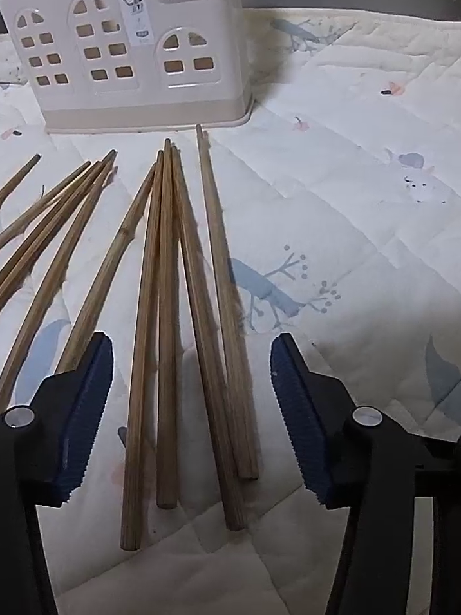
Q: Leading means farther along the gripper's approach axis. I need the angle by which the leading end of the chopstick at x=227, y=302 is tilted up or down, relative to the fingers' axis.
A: 30° up
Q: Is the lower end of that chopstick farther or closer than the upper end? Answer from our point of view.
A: closer
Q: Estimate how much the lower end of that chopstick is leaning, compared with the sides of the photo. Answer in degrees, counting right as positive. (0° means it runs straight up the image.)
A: 8
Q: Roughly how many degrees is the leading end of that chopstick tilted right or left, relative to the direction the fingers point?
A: 3° left
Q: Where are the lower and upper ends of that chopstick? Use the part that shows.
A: x=249, y=480 and x=200, y=124
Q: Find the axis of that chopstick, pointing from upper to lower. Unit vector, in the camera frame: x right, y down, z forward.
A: (0.12, 0.81, -0.58)
